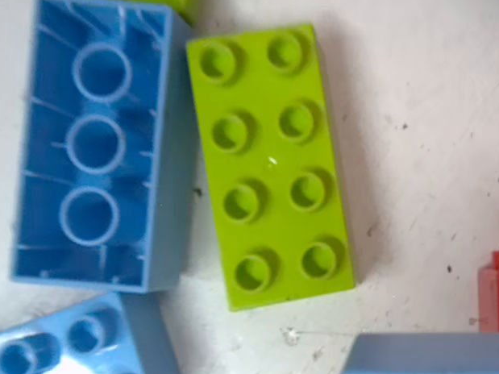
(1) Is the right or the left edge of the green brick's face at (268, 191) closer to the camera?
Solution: right
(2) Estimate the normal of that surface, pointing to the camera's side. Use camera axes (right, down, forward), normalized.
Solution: [-0.25, -0.12, -0.96]
